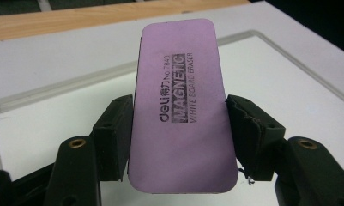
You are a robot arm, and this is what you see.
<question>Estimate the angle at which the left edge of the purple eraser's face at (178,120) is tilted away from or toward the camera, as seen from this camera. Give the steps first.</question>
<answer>Normal (right, down, forward): (-0.09, -0.38, -0.92)
Result: away from the camera by 4°</answer>
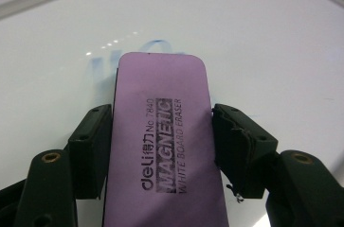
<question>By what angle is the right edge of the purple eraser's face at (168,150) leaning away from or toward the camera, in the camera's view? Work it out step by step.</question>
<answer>Normal (right, down, forward): (0.17, -0.45, -0.88)
Result: away from the camera by 10°</answer>
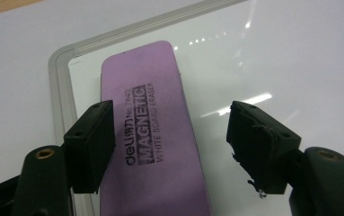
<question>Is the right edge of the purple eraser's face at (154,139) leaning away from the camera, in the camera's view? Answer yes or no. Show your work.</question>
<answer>Normal (right, down, forward): (-0.12, -0.48, -0.87)
Result: no</answer>
